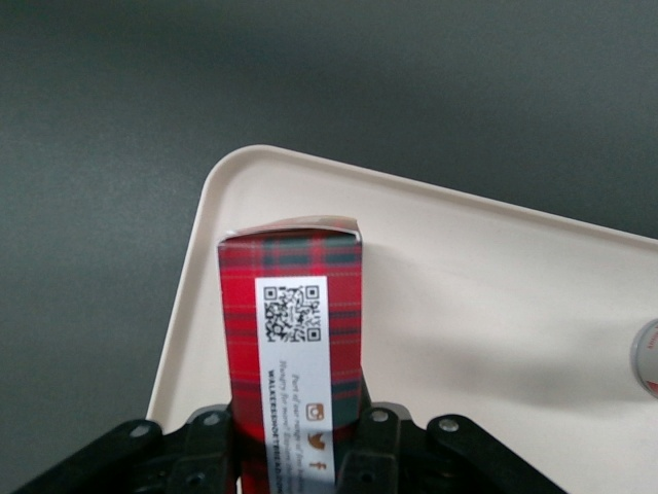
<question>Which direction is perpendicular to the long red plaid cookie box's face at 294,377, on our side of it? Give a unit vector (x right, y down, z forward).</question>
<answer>x=-0.02, y=0.15, z=-0.99</answer>
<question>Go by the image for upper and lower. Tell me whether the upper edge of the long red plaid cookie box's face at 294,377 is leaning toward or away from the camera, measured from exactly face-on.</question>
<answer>toward</answer>
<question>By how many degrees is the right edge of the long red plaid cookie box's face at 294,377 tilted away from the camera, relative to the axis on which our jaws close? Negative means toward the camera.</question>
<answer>-1</answer>
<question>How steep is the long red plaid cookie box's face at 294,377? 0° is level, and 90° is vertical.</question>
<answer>13°</answer>
